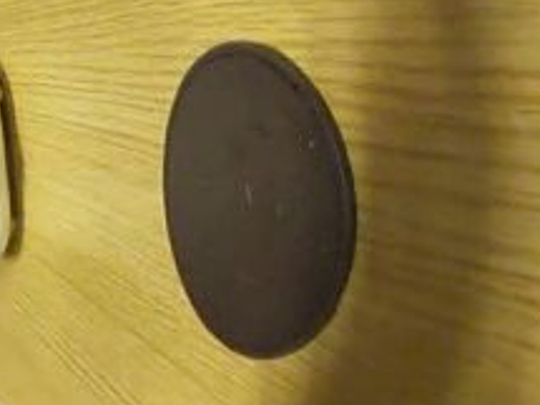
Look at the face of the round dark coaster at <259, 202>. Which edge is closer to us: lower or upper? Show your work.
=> Normal (right, down, forward): (-0.79, 0.09, -0.60)
Result: Upper.
